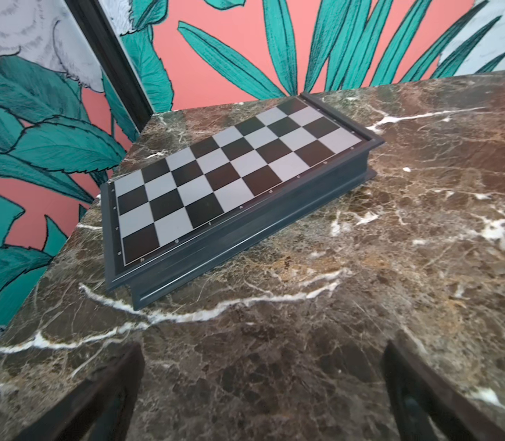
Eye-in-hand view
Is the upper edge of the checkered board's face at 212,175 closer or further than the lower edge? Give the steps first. Normal (right, down, forward): x=-0.20, y=-0.63, z=-0.75
Result: Further.
